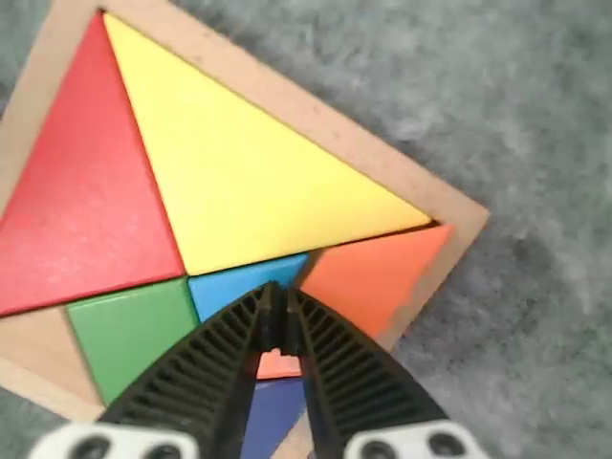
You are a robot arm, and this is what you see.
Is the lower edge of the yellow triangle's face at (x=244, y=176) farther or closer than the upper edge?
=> Farther.
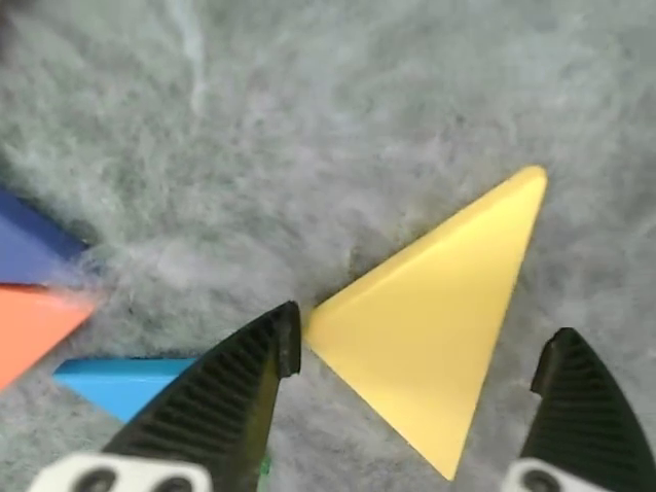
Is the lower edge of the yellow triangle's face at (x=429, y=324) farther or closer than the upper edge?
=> Farther.
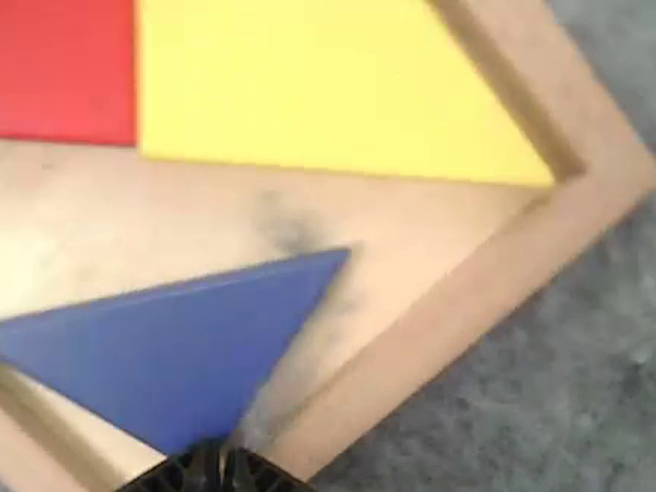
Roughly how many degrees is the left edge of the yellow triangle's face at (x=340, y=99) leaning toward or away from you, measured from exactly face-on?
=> 12° toward me.
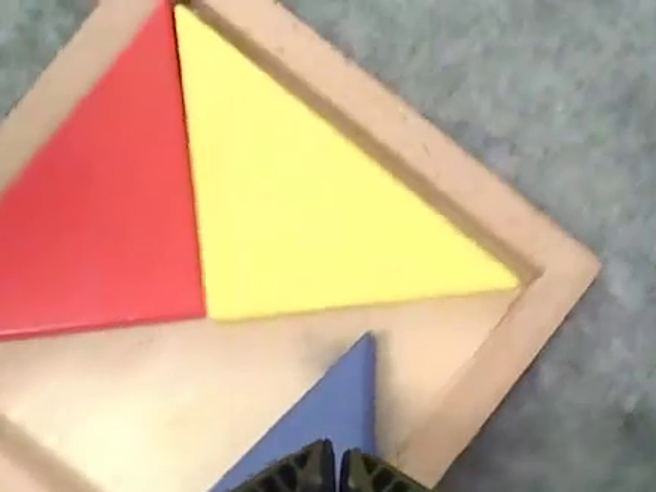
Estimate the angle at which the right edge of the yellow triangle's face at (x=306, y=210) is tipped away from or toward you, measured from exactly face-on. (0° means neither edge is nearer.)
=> 2° toward me.
